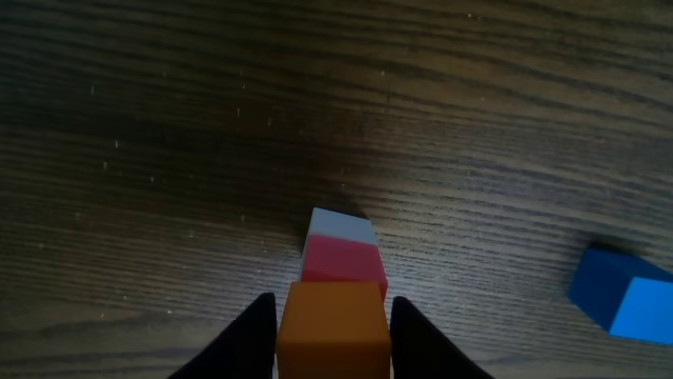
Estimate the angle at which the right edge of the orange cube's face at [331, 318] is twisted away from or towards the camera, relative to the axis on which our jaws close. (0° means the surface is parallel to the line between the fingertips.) 1 degree away from the camera
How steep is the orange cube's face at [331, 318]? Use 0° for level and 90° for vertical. 82 degrees
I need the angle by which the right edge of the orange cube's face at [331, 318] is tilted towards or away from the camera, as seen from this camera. 1 degree away from the camera
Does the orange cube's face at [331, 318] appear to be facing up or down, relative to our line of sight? Up
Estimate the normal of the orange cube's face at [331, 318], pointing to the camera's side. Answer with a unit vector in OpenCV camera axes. [0.01, -0.93, -0.37]
